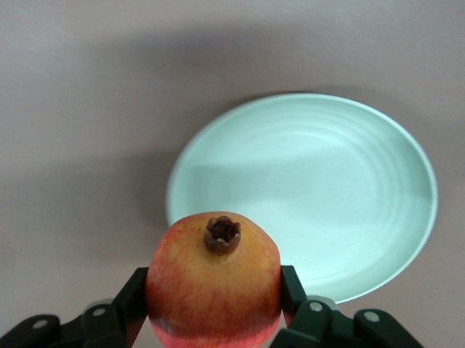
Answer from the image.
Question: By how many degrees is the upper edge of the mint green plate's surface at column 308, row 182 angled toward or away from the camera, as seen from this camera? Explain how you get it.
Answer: Normal (right, down, forward): [-0.12, 0.46, -0.88]
Result: Toward by 29°

